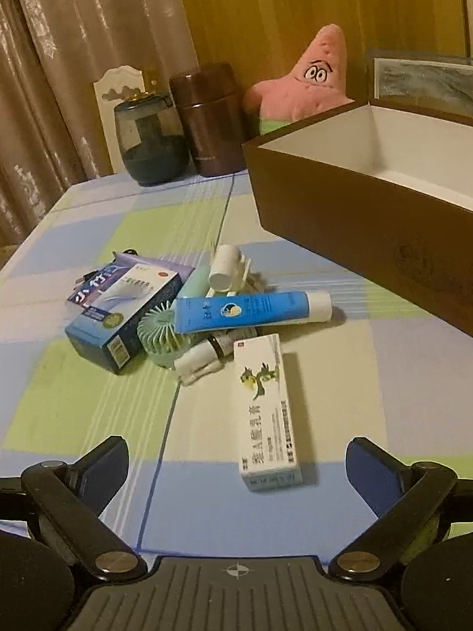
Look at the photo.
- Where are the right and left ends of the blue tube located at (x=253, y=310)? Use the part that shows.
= (x=331, y=305) and (x=174, y=317)
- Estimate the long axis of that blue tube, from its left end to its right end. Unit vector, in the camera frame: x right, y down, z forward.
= [0.99, -0.08, -0.10]
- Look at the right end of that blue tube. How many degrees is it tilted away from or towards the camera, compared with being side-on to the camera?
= towards the camera by 3°
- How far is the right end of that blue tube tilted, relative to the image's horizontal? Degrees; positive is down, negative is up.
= -4
